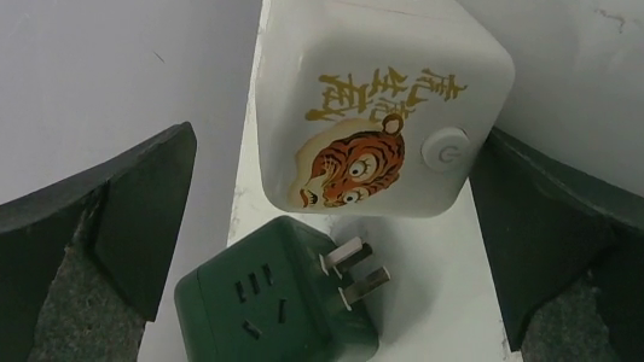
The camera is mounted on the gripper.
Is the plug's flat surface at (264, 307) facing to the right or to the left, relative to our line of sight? To the left.
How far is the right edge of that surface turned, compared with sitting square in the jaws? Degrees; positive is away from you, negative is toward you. -21
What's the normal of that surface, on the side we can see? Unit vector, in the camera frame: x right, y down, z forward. x=-0.38, y=-0.27, z=-0.88
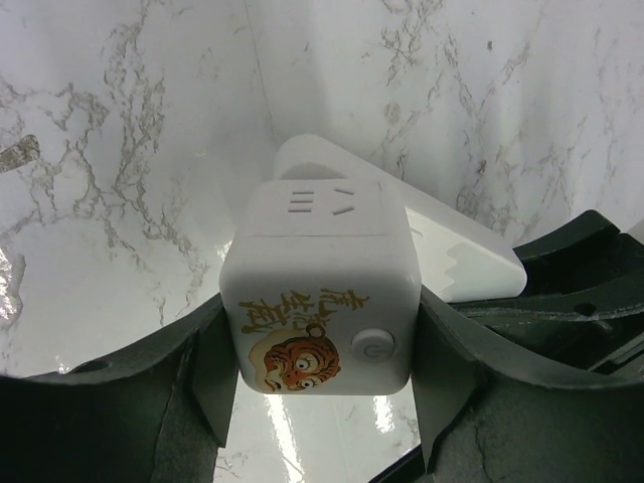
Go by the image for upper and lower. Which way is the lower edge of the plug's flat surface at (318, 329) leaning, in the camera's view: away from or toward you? Away from me.
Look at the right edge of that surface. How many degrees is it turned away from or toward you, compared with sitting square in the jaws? 2 degrees toward me.
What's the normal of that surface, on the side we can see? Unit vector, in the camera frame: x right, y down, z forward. x=-0.05, y=0.48, z=-0.88
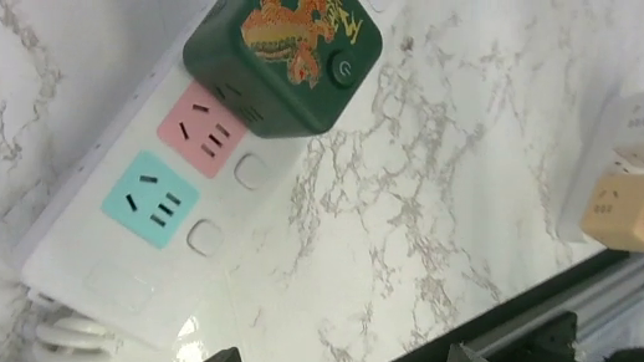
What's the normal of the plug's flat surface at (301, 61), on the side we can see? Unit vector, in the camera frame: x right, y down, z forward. x=0.54, y=0.02, z=-0.84
